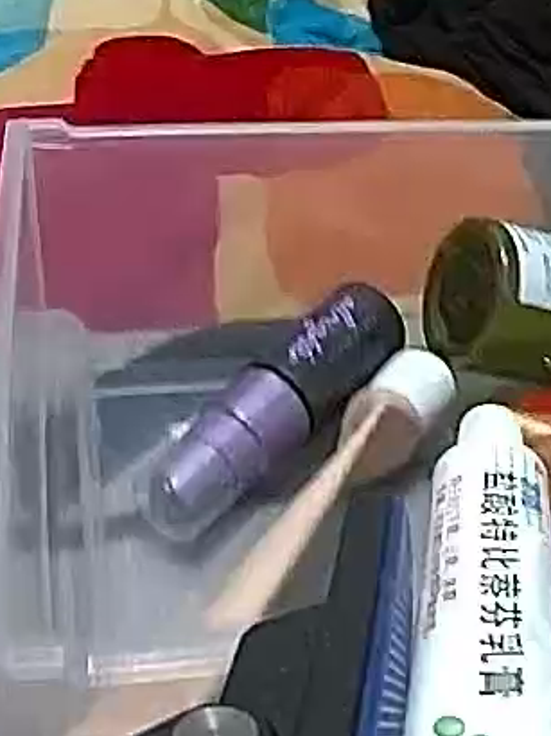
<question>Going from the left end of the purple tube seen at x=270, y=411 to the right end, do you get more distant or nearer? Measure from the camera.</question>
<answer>more distant</answer>
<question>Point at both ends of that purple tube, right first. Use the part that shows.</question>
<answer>x=387, y=296 and x=154, y=527</answer>
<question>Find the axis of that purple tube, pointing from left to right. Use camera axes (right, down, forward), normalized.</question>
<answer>x=0.62, y=-0.59, z=0.51</answer>
